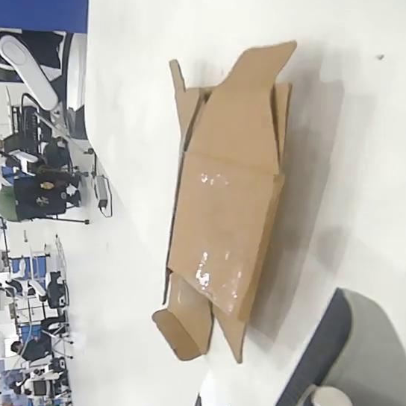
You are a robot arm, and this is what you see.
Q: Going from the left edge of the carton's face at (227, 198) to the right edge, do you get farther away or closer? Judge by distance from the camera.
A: closer
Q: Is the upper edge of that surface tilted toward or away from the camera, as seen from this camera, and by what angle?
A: 2 degrees away
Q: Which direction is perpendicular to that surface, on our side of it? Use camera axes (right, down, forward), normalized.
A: [-0.79, -0.01, -0.62]
